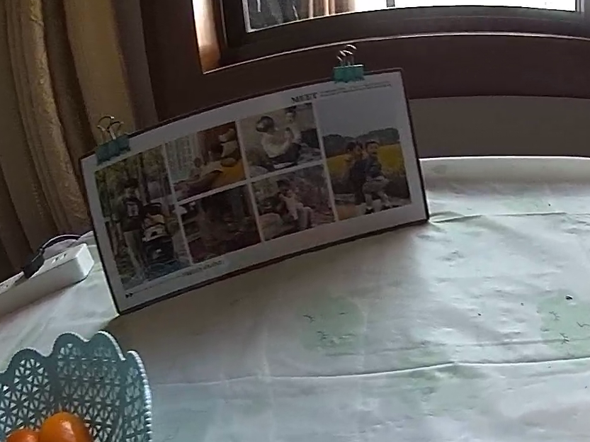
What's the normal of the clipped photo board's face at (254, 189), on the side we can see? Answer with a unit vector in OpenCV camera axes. (0.06, 0.05, -1.00)
